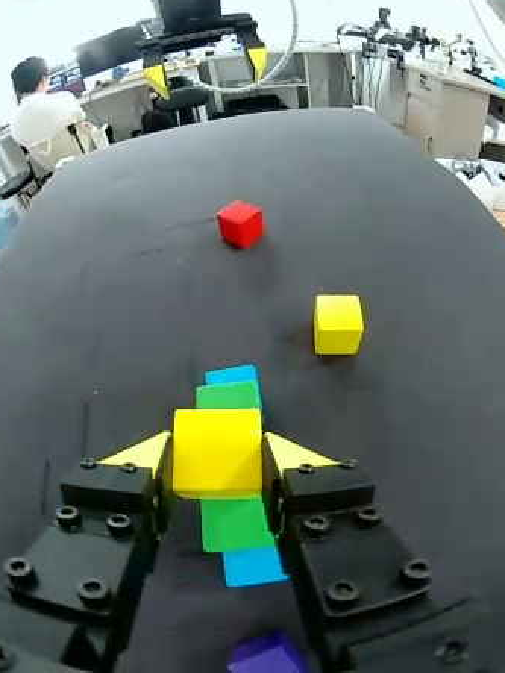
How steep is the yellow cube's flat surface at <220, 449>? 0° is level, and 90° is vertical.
10 deg
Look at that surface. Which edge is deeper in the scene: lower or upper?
upper
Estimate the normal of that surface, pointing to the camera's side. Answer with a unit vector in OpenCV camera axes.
x=0.05, y=-0.65, z=-0.76
